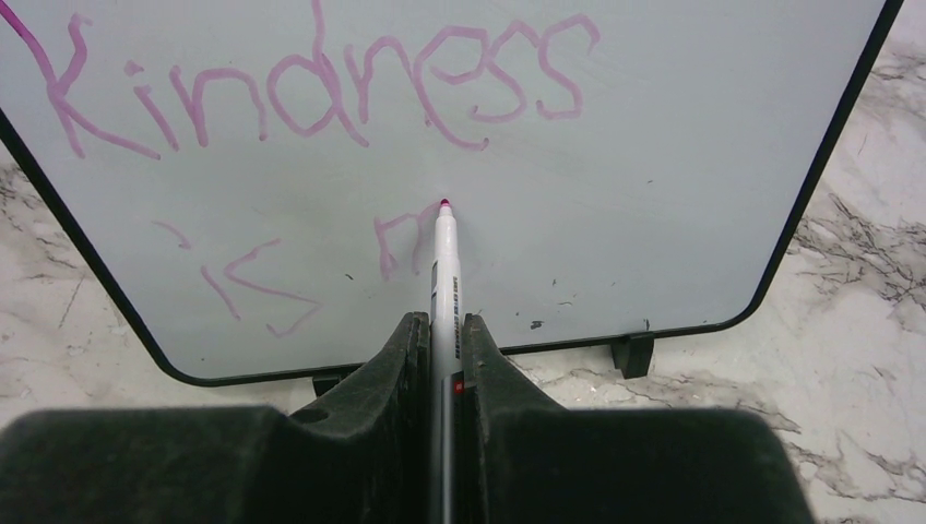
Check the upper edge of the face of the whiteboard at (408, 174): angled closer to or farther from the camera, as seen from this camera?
Closer.
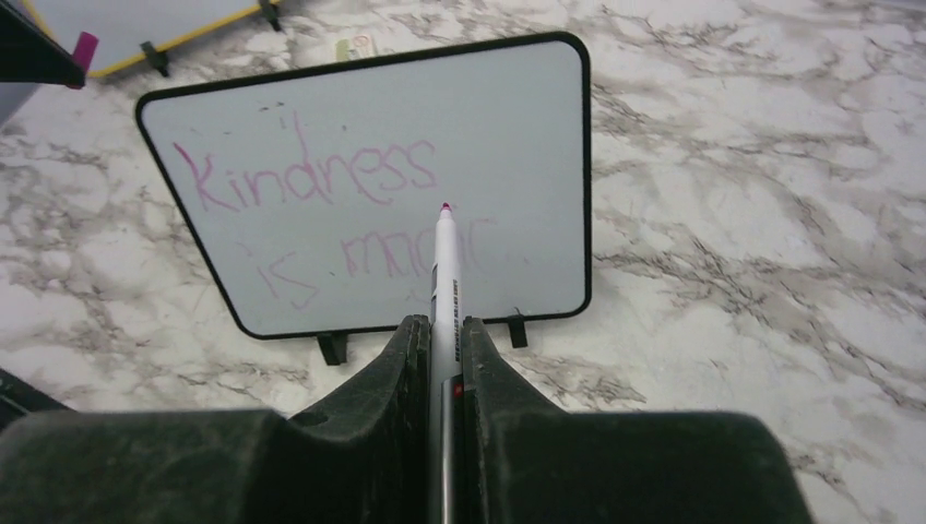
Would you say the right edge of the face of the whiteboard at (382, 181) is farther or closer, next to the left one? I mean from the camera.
Closer.
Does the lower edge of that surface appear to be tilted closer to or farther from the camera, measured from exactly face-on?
Farther.
